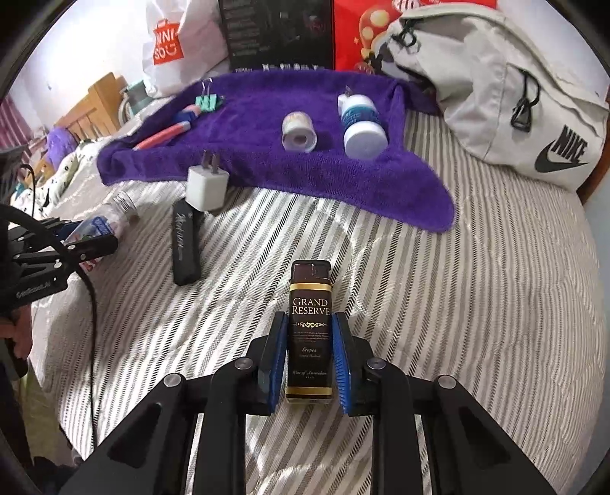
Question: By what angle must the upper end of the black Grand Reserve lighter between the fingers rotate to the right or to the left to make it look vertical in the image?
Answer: turn it left by 1 degree

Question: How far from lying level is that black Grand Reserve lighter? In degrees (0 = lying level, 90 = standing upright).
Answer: 0 degrees

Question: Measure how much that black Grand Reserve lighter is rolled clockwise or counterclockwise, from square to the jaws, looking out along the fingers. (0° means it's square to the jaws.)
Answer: CW by 1 degree

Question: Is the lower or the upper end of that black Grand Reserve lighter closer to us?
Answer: lower

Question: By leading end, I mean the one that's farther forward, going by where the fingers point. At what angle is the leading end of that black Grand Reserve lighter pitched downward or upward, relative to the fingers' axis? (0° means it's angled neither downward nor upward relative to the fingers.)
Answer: up by 47 degrees

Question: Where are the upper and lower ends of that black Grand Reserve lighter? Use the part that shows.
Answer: <311, 260> and <309, 402>

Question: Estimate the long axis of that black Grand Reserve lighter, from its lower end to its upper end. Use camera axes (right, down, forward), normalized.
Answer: x=0.03, y=-0.85, z=0.52

